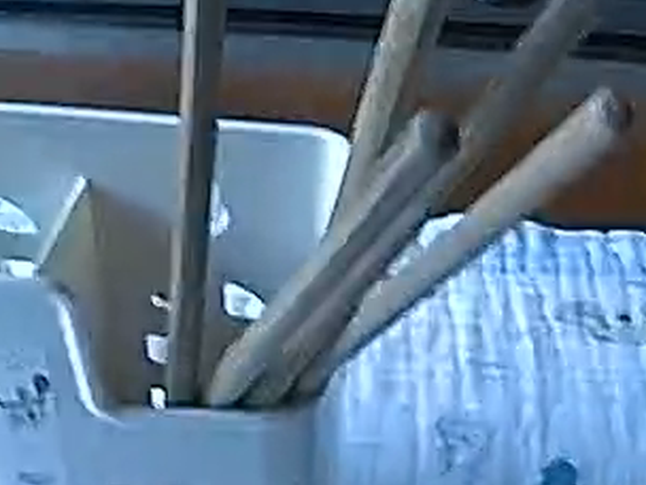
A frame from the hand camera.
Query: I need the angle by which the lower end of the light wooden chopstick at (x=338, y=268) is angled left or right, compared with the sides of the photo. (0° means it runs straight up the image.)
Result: 38° left
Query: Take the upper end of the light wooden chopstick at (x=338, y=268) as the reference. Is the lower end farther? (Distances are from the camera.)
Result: yes
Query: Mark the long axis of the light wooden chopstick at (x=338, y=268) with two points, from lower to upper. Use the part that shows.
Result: (x=224, y=410) and (x=449, y=125)
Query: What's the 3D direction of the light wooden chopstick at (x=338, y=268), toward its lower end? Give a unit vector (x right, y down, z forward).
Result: [-0.41, 0.54, 0.74]
